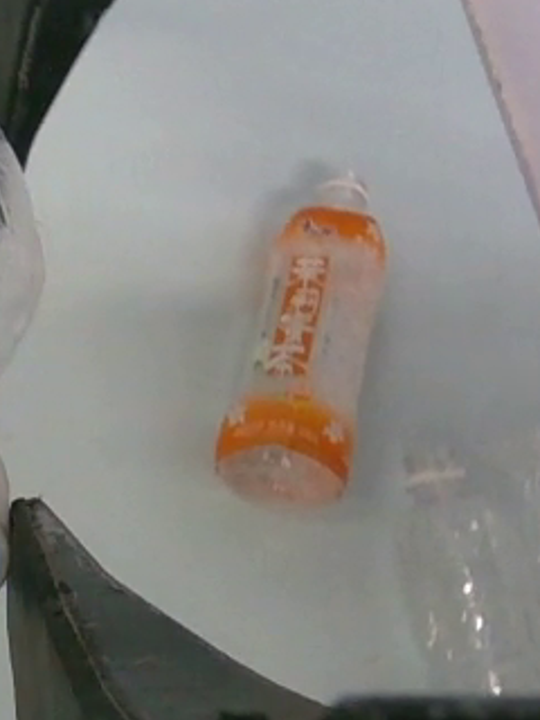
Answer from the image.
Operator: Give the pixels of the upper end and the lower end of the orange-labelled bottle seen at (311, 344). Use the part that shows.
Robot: (347, 175) and (275, 506)
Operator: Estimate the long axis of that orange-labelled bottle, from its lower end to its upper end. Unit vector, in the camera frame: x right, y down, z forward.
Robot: [0.18, -0.81, 0.56]
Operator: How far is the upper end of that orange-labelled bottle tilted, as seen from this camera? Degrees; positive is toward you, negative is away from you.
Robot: -36
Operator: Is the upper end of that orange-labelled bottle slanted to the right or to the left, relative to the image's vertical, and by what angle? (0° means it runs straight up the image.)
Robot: 12° right
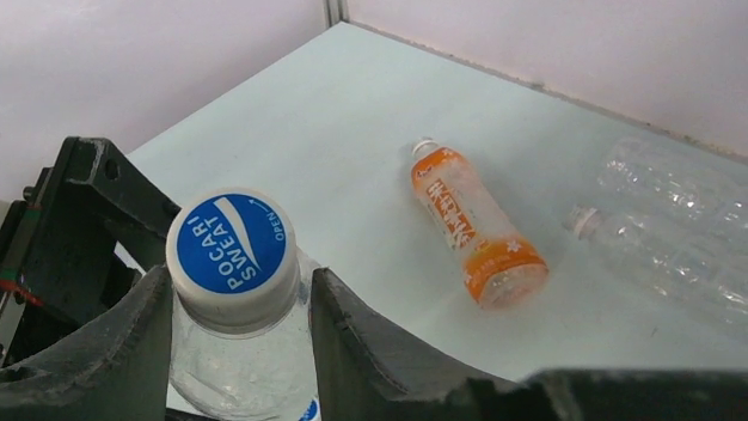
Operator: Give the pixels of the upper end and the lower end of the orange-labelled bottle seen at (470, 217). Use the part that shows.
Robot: (421, 139) and (521, 300)
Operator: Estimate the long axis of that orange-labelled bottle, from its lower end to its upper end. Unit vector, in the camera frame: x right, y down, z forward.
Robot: [-0.30, -0.69, 0.66]
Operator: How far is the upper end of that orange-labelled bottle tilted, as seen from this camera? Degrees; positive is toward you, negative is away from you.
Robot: -38
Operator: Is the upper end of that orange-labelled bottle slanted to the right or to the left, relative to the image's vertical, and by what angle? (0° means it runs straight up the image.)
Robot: 32° left
